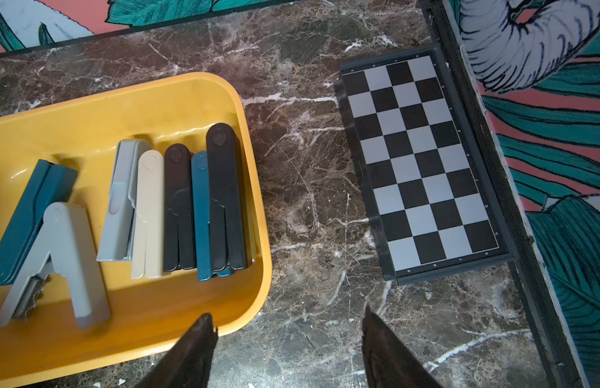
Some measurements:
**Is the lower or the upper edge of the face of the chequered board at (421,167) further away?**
the upper edge

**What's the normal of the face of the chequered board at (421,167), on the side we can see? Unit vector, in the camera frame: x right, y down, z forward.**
[0.03, -0.21, -0.98]

